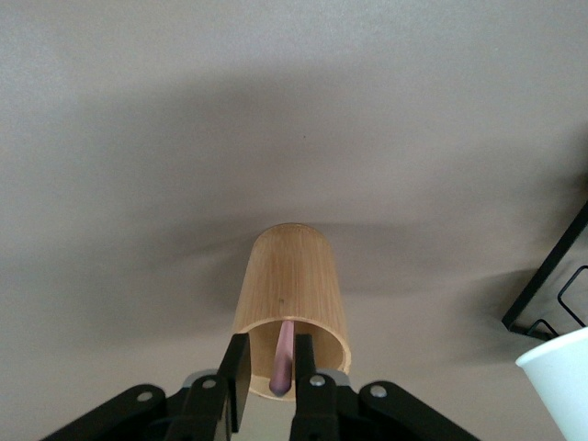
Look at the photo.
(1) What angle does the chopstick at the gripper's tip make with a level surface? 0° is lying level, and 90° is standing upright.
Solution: 85 deg
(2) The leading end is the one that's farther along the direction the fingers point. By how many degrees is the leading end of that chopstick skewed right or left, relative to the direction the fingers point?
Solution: Right by 4 deg
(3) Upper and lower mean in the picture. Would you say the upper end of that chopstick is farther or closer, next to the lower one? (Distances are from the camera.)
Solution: Farther
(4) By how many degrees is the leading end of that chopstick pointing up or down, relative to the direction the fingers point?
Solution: Up by 16 deg
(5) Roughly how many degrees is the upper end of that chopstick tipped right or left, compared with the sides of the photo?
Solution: Right by 7 deg
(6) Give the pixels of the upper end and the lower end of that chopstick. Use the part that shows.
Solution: (288, 320) and (279, 396)
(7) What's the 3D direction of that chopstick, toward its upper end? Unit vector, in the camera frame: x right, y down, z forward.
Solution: (0.06, -0.37, 0.93)
